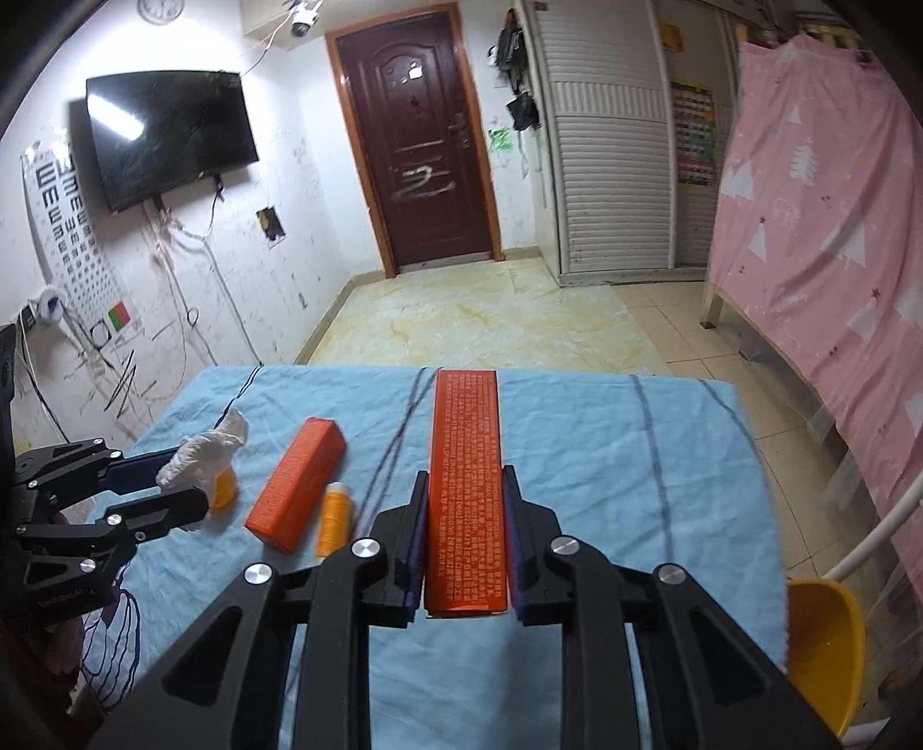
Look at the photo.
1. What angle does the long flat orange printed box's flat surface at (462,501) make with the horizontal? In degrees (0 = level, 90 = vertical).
14°
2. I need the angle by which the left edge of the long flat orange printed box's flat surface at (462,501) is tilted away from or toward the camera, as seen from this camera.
toward the camera by 2°
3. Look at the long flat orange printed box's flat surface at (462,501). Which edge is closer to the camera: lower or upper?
the lower edge
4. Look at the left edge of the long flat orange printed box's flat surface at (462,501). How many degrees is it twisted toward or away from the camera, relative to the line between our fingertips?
toward the camera by 1°
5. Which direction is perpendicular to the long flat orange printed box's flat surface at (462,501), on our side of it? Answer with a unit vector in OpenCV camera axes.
[0.02, -0.67, -0.74]
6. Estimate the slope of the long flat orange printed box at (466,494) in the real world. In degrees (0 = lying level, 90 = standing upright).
9°
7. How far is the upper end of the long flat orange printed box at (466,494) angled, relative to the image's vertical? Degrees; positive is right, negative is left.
-1
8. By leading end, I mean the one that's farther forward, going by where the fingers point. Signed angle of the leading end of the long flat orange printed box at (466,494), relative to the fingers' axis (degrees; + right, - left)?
-1
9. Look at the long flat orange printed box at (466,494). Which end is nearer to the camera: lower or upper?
the lower end
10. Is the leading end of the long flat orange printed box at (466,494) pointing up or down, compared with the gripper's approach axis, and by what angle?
up by 36°
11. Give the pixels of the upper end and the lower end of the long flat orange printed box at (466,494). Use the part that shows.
(464,369) and (468,618)
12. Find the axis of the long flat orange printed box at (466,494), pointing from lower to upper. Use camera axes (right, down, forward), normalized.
[-0.01, -0.74, 0.67]
